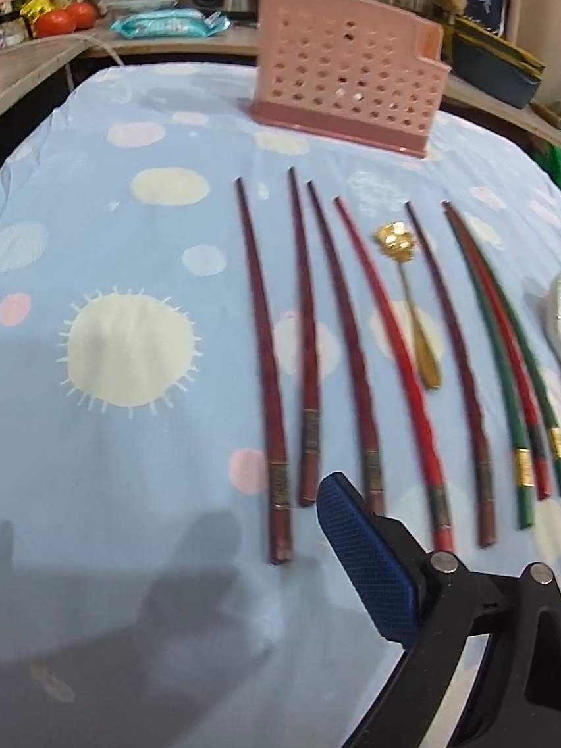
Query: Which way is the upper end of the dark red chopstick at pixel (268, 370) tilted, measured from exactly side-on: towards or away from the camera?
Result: Away
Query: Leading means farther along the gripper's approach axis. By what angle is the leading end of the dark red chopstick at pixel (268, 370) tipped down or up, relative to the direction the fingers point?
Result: Up by 41°
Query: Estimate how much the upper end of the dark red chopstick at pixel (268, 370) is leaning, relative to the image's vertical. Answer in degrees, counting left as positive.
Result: 6
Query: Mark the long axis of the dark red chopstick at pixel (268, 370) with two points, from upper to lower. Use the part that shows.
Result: (237, 178) and (280, 564)
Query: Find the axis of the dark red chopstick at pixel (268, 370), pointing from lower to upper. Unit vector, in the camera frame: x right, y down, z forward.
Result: (-0.11, -0.85, 0.51)
